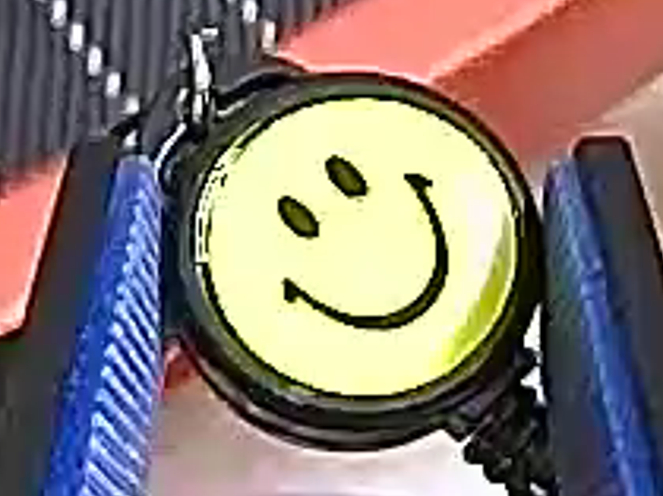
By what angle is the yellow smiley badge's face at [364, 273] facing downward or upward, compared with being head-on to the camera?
Upward by 12 deg.
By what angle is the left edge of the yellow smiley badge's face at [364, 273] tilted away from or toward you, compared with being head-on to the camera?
Toward me by 7 deg.
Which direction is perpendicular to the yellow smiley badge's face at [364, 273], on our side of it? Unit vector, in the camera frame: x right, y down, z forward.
x=0.11, y=-0.22, z=-0.97
